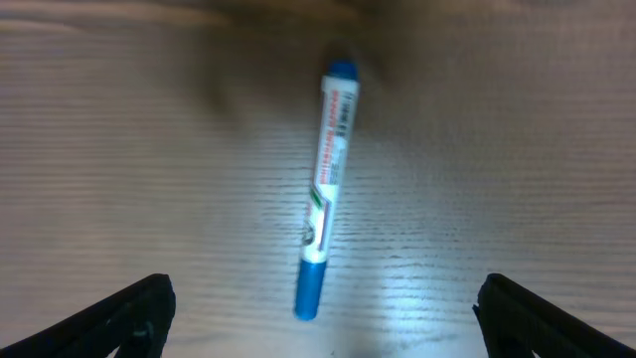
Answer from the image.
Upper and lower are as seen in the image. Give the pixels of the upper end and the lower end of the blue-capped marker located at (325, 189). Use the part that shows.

(345, 61) and (304, 320)

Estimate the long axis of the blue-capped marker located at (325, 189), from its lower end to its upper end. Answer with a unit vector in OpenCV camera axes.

x=0.14, y=-0.94, z=-0.31

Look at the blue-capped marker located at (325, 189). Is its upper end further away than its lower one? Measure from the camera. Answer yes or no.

No

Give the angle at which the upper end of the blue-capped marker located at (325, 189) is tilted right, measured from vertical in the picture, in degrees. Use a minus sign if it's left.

9

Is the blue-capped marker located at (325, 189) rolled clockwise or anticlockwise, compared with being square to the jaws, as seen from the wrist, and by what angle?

8 deg clockwise

